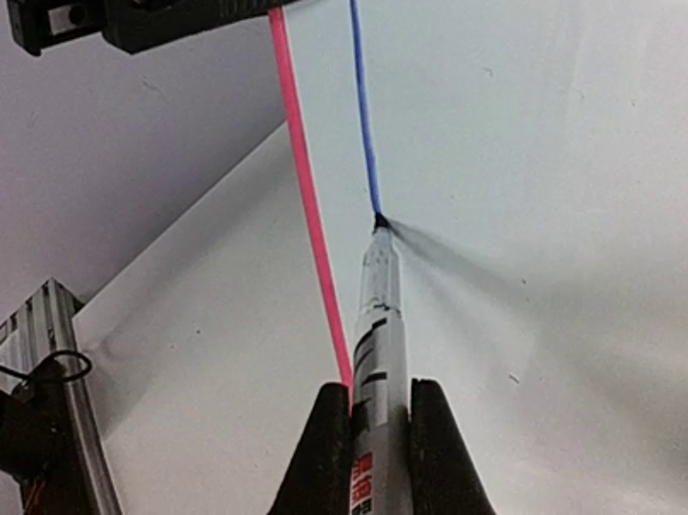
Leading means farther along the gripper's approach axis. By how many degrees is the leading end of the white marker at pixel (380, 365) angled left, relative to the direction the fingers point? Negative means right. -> 0
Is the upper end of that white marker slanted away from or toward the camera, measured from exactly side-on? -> Away from the camera.
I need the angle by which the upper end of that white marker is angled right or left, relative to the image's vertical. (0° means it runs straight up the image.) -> 0°.
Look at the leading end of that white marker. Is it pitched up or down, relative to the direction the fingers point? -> Down.
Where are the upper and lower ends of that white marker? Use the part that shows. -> (380, 215) and (380, 514)
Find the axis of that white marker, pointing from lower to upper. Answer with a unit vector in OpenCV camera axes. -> [0.06, -0.53, 0.85]
